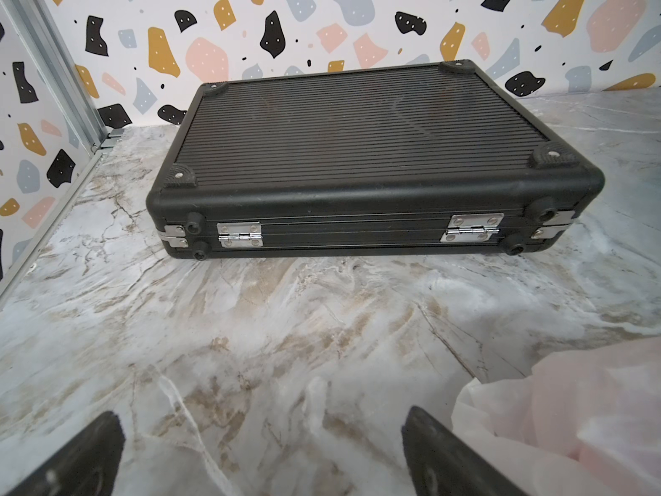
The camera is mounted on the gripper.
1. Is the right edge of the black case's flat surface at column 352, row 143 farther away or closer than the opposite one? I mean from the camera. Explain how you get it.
Normal (right, down, forward): (0.08, -0.68, -0.73)
Result: Farther away
